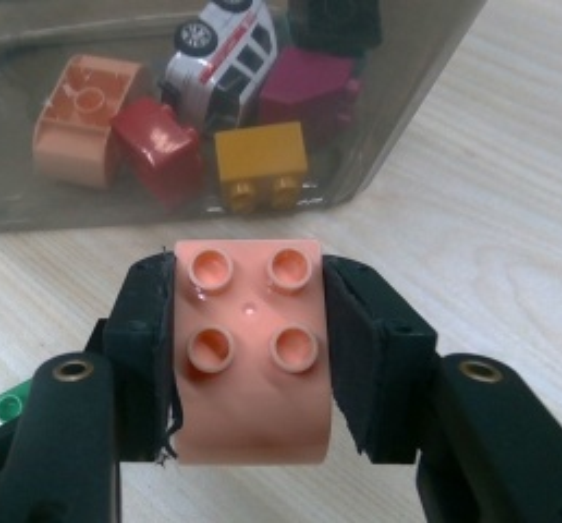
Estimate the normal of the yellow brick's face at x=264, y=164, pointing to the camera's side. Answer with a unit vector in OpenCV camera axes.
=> x=0.14, y=0.92, z=-0.35
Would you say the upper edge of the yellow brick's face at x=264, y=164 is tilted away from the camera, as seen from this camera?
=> No.
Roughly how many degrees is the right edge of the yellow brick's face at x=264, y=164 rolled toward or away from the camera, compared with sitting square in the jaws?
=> Away from the camera by 5°.
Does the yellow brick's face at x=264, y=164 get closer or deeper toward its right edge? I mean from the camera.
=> Deeper.
